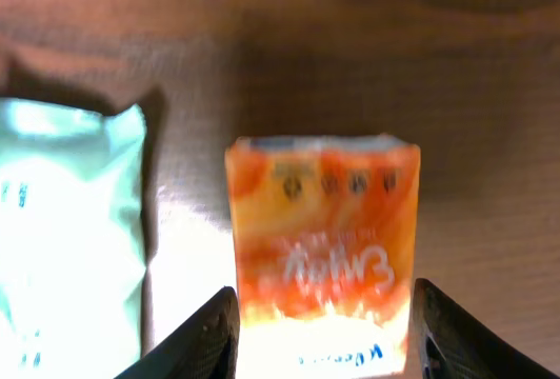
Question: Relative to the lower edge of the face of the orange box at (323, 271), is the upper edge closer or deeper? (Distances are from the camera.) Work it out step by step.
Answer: Normal (right, down, forward): (-0.02, 0.26, -0.97)
Result: closer

